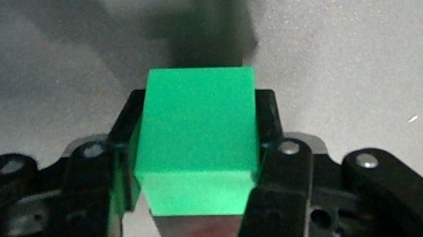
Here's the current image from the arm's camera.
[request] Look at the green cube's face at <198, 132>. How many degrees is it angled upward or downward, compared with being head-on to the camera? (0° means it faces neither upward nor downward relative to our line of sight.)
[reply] up by 26 deg
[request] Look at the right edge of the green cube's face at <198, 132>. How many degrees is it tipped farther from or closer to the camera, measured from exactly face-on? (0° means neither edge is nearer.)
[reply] closer by 3 deg
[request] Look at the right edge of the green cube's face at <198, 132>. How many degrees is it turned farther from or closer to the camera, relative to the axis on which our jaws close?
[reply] farther by 2 deg
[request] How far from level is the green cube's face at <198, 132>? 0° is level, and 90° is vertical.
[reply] 86 deg
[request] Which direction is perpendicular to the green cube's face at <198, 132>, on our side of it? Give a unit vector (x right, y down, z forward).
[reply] x=-0.02, y=-0.46, z=-0.89
